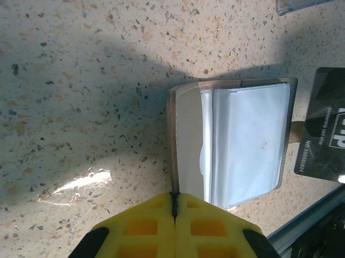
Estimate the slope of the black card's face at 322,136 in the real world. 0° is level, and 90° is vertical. 69 degrees
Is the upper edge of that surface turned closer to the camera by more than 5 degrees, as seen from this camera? yes
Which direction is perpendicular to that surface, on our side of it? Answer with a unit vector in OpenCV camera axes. (-0.57, 0.22, -0.79)
